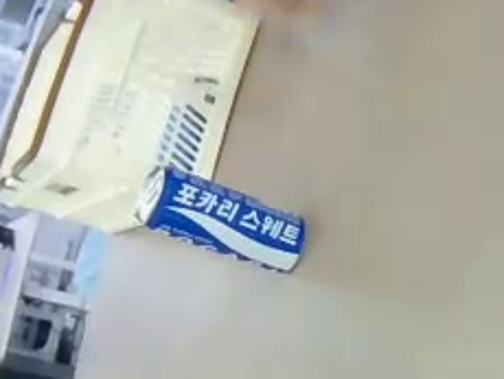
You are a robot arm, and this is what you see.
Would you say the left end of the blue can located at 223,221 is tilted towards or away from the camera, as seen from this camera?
towards

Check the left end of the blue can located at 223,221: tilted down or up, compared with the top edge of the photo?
up

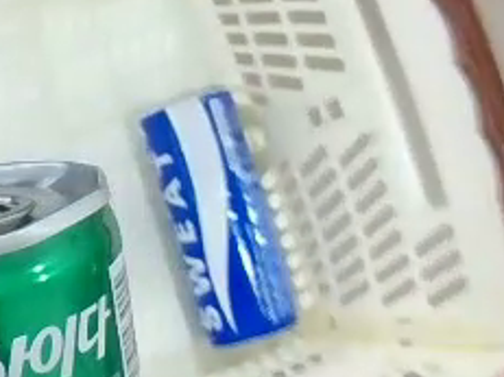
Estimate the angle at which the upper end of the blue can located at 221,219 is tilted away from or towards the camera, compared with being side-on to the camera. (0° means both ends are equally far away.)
4 deg towards

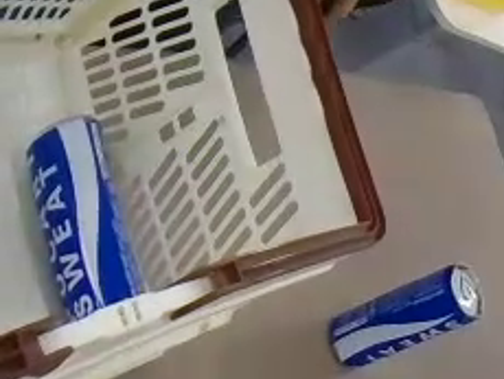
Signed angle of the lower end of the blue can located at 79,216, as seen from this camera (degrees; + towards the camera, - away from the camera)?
14

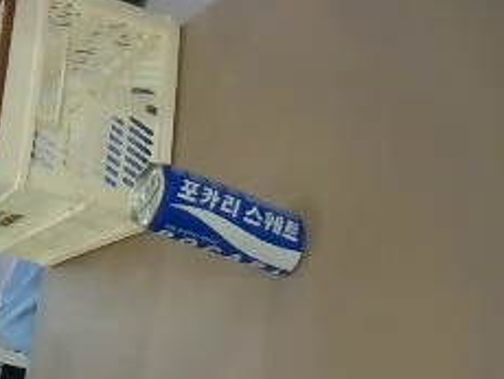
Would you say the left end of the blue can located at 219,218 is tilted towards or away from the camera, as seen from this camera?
towards

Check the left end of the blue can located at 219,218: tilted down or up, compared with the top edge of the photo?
up

